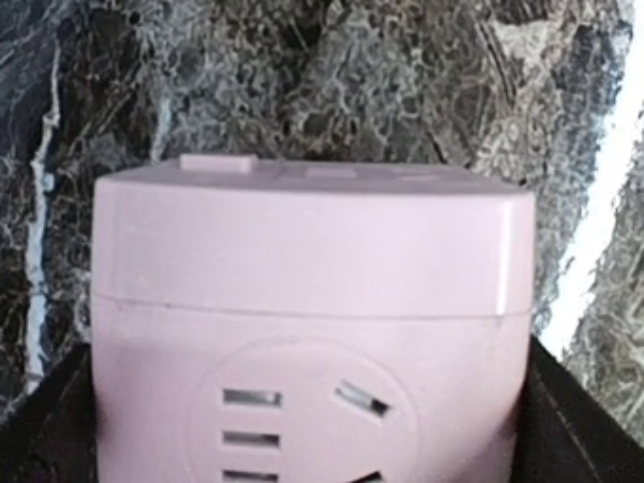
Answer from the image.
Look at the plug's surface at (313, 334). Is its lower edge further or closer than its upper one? further
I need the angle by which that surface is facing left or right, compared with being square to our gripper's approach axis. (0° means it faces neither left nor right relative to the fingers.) left by 3°
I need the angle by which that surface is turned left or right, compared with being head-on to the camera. left by 2°
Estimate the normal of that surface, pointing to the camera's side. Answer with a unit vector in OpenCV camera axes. x=-0.01, y=0.17, z=-0.99
